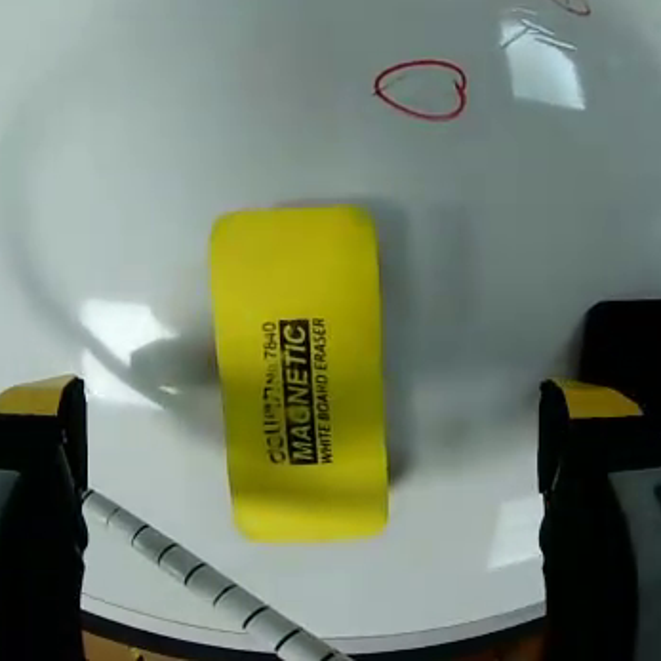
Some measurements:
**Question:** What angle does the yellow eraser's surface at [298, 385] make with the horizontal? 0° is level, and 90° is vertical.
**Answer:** 1 degree

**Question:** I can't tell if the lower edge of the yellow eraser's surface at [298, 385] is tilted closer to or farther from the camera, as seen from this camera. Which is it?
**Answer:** Farther

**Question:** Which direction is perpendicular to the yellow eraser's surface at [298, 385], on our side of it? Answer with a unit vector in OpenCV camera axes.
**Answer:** [0.04, 0.11, -0.99]

